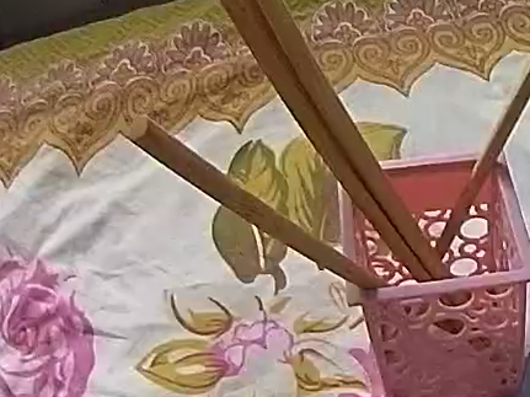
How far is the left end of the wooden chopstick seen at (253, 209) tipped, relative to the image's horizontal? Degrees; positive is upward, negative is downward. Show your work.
Ends: left (134, 124); right (378, 288)
Result: 34
